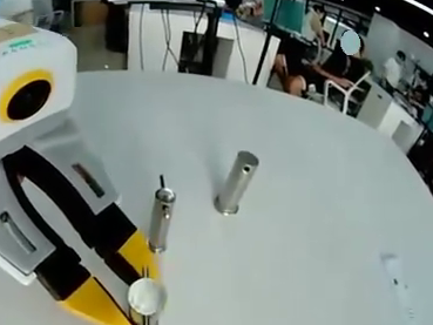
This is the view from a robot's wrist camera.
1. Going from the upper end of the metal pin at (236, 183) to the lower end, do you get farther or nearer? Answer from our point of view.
Farther.
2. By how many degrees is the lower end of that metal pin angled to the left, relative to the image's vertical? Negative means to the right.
28
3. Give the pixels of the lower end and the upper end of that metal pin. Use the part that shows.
(220, 212) and (251, 153)
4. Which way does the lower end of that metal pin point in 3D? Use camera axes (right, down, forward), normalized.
x=-0.31, y=0.74, z=0.59
